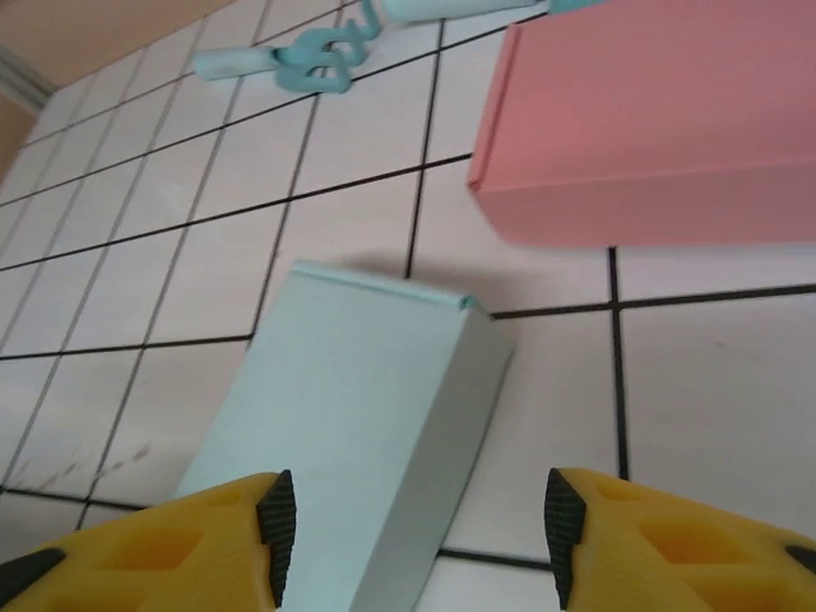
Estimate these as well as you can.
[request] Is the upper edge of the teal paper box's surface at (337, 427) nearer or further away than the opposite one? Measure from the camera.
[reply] Further away.
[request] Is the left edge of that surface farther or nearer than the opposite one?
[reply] Farther.
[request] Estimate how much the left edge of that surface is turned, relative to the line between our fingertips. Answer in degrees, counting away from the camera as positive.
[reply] 26
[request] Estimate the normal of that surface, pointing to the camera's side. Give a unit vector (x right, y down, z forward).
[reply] (-0.45, -0.42, -0.79)
